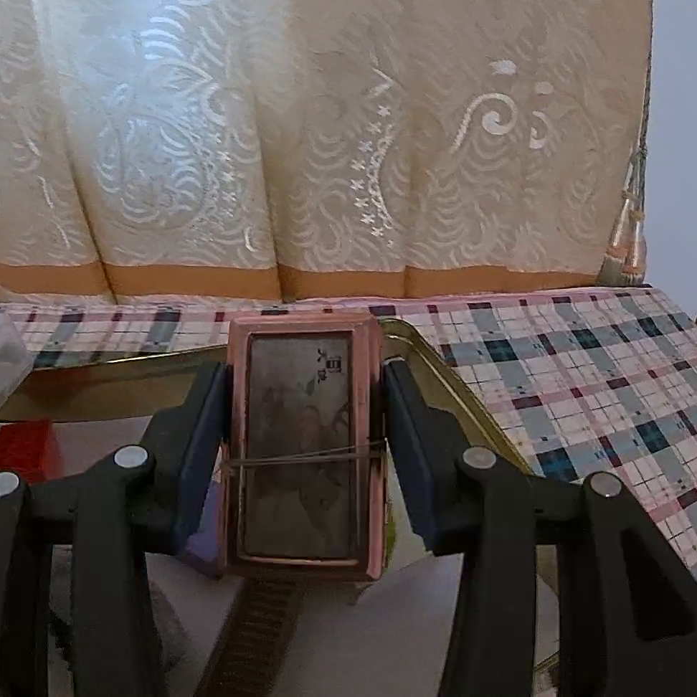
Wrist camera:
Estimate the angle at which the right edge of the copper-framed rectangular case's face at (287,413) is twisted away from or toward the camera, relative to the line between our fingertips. toward the camera by 8 degrees
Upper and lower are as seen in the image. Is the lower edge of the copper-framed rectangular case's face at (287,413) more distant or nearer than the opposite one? nearer
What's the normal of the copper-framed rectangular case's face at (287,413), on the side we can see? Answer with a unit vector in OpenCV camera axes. x=-0.04, y=-0.36, z=-0.93
